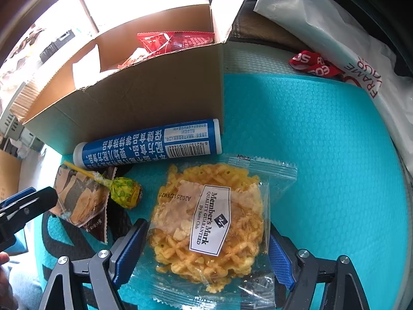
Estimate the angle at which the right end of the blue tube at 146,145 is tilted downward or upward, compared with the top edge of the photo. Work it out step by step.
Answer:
Ends: right 221,136; left 73,161
Result: upward by 10°
